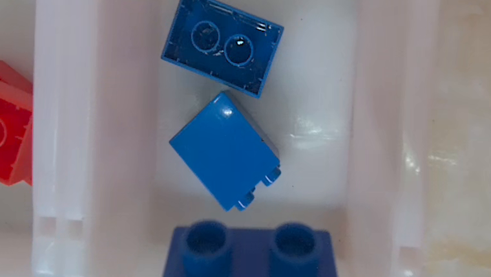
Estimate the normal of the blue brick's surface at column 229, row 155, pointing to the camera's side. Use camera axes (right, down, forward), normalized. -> [-0.08, 0.13, -0.99]
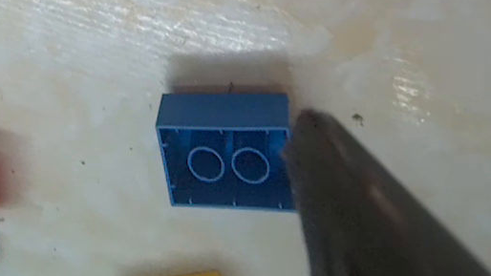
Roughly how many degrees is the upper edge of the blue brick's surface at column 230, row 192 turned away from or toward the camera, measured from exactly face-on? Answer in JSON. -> {"direction": "toward", "degrees": 33}
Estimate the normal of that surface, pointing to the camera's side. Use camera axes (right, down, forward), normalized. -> [-0.08, 0.48, -0.87]
